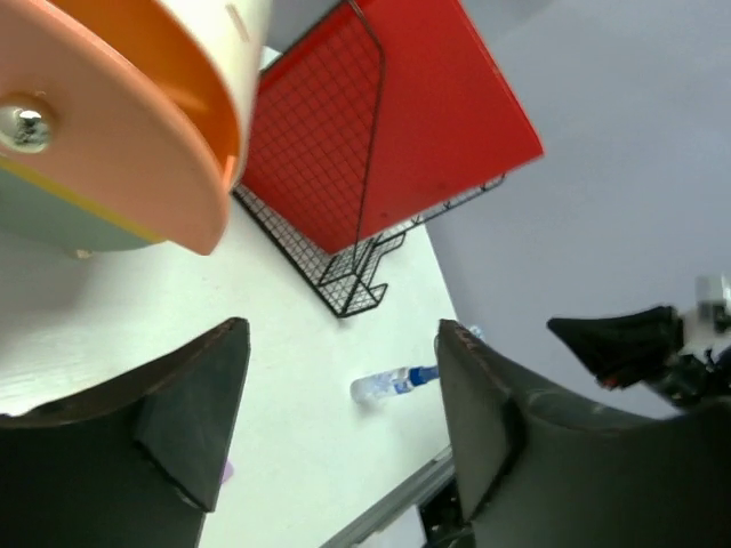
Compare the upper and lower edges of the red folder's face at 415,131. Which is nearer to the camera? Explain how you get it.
Normal (right, down, forward): x=-0.09, y=0.79, z=-0.61
Result: upper
